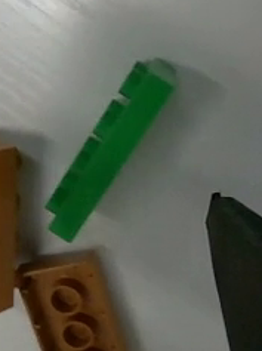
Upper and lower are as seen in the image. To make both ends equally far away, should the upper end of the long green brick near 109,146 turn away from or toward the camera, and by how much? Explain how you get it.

Ends: upper 164,59; lower 53,233
Axis, lower to upper (right, down, forward): (0.53, -0.79, -0.31)
Result: turn it 17 degrees away from the camera

